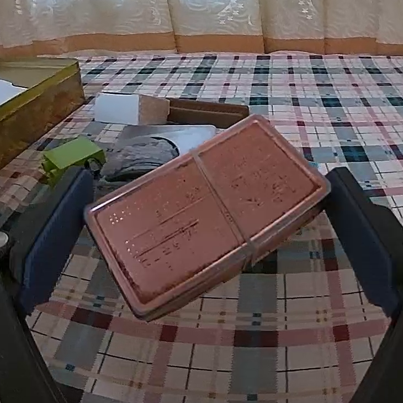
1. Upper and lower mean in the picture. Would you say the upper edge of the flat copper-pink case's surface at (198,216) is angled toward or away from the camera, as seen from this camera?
away
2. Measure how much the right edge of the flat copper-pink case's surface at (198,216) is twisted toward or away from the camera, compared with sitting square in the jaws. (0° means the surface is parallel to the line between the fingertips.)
toward by 2°
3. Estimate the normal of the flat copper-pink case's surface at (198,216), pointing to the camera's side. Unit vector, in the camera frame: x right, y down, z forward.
[-0.04, -0.43, -0.90]
